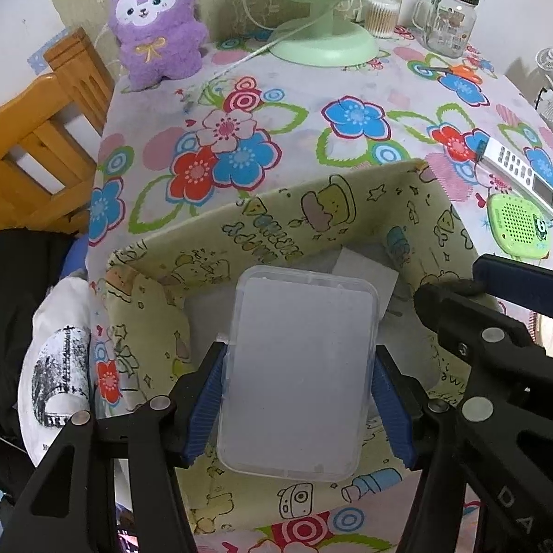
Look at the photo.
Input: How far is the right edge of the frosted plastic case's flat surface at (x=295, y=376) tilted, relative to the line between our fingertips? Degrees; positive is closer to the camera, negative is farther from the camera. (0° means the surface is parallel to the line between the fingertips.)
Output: 0
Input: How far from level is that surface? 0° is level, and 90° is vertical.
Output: 4°
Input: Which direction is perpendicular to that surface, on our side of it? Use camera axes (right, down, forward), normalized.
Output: [-0.05, -0.24, -0.97]
